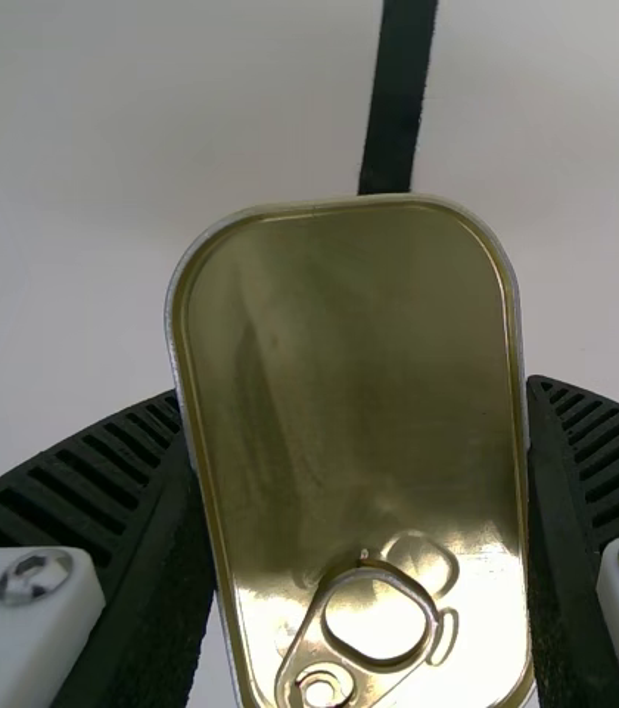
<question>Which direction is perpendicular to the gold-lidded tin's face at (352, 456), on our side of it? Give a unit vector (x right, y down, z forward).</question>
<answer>[-0.09, 0.07, -0.99]</answer>
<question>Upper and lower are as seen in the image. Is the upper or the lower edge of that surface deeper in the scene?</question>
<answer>The lower edge</answer>
